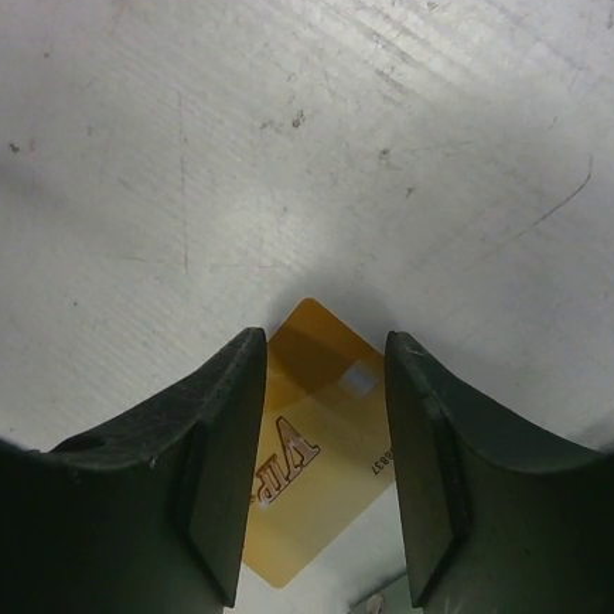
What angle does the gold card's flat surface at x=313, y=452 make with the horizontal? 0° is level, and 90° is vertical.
1°
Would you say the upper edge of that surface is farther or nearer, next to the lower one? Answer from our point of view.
Nearer
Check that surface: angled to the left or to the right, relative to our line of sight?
Left
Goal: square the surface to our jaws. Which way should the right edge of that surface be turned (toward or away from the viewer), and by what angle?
Turn it away from the viewer by 11°
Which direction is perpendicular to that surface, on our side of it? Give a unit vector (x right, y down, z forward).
(-0.23, 0.30, -0.93)
